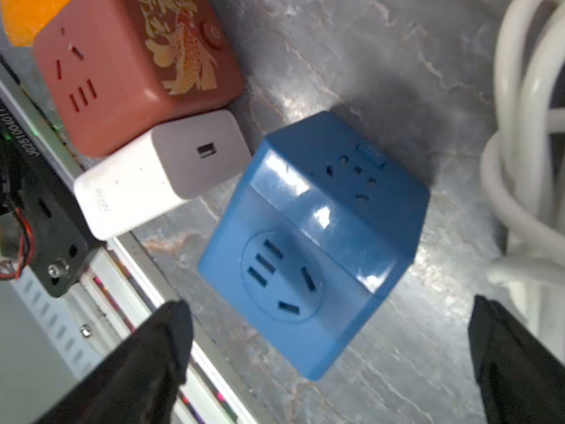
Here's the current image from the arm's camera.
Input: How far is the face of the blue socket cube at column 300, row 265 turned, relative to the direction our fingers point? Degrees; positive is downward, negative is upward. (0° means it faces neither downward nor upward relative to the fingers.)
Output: -19
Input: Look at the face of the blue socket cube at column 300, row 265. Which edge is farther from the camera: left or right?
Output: left
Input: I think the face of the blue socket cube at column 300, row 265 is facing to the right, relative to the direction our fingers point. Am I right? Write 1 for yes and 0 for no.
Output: 0
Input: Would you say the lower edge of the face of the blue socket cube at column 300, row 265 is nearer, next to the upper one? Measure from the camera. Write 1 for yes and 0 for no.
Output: 0
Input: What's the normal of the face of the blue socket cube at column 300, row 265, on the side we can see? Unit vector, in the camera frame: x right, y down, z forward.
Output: [-0.45, 0.31, -0.84]
